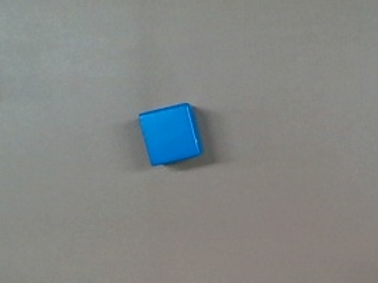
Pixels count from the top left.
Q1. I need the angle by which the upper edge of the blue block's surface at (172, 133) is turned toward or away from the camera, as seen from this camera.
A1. Away by 1°.

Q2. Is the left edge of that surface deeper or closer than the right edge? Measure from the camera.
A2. Deeper.

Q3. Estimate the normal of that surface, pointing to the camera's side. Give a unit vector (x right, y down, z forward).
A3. x=-0.14, y=0.00, z=-0.99

